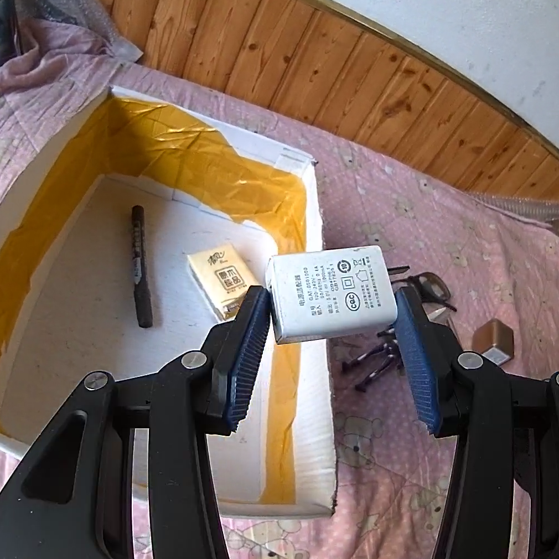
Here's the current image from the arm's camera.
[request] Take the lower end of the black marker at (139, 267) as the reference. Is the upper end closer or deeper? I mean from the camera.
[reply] Deeper.
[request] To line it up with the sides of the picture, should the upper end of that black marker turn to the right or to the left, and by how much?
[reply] Turn it 4° right.
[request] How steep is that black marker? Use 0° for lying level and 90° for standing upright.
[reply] 0°.
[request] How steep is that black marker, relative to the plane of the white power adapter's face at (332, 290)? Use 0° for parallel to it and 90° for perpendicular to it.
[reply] 9°.
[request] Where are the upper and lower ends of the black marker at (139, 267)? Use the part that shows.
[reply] (137, 205) and (146, 328)
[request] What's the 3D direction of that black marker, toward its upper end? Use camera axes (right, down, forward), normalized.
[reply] x=-0.29, y=-0.85, z=0.45
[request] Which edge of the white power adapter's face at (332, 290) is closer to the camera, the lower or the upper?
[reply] Lower.
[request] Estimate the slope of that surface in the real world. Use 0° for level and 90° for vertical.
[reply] 22°.
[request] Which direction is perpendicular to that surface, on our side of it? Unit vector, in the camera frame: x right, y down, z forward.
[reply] x=0.06, y=-0.34, z=-0.94
